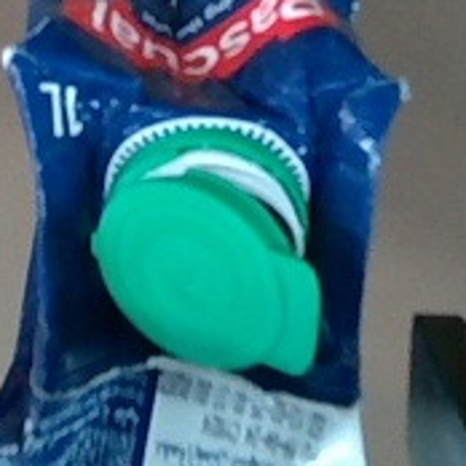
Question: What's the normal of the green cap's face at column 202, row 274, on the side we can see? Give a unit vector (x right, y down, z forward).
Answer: (-0.25, 0.55, -0.80)

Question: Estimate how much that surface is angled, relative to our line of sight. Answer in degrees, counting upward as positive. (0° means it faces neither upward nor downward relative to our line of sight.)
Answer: -37

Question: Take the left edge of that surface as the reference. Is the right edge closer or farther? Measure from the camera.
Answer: closer

